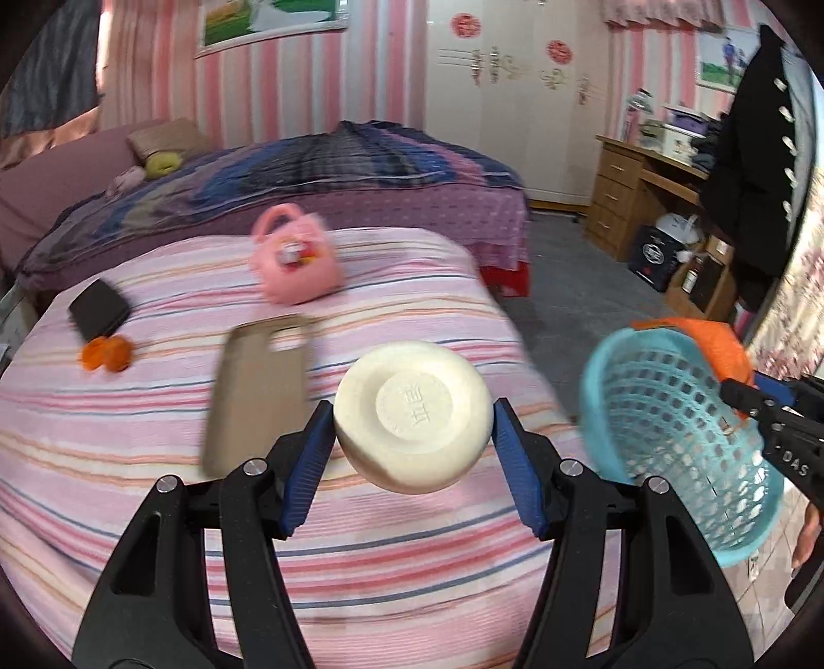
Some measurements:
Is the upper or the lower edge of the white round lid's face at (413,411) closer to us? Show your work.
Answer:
Normal (right, down, forward): x=0.03, y=-0.60, z=-0.80
Result: Lower
